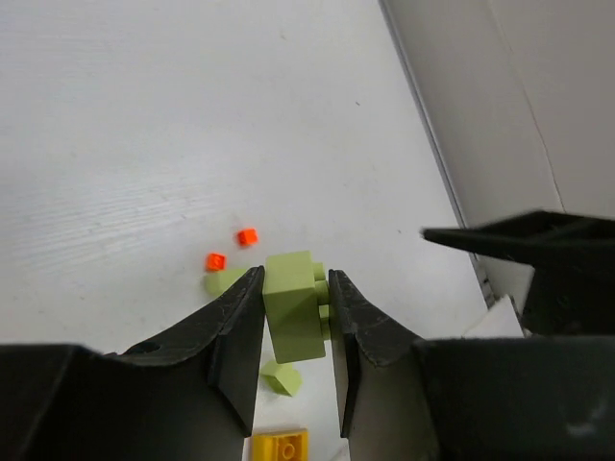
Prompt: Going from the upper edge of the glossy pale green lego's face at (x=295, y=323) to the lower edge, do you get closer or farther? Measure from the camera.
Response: farther

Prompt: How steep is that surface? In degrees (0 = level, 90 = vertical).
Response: 48°

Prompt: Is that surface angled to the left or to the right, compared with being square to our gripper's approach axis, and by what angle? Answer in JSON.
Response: {"direction": "right", "degrees": 5}

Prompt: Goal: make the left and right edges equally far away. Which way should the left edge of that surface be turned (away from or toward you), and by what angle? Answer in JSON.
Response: {"turn": "away", "degrees": 3}

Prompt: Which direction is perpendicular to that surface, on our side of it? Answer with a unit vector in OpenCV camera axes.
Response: [0.07, 0.37, -0.93]

